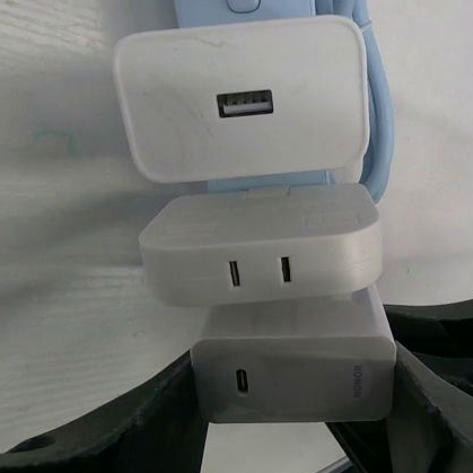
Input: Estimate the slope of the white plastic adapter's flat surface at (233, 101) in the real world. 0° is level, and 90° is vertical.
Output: 43°.
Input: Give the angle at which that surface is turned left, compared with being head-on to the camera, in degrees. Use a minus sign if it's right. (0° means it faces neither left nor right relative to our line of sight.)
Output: 8
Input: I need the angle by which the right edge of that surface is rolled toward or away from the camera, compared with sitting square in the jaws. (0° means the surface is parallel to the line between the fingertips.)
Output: 3° away.
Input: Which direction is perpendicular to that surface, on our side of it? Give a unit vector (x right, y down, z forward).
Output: x=-0.13, y=0.24, z=-0.96
